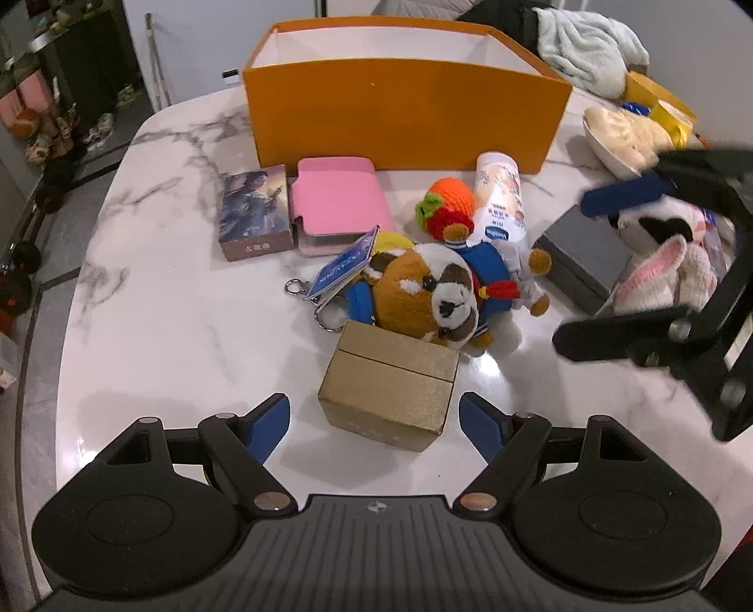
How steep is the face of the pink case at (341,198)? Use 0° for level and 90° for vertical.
4°

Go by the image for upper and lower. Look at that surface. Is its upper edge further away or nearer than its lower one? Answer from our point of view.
further away

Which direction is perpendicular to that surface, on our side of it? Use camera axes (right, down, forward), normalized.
[0.10, -0.54, -0.84]

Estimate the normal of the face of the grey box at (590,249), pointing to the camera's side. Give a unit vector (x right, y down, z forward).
[0.03, -0.53, -0.85]

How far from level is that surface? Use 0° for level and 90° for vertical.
1°

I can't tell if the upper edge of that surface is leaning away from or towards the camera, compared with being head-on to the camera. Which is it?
away from the camera

